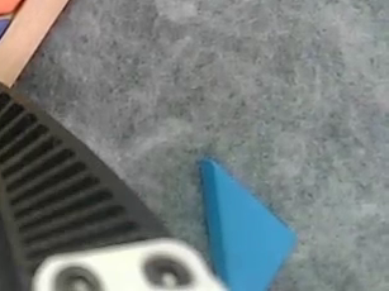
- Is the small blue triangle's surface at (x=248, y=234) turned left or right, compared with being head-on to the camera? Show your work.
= Normal (right, down, forward): (0.49, 0.07, -0.87)
Result: right
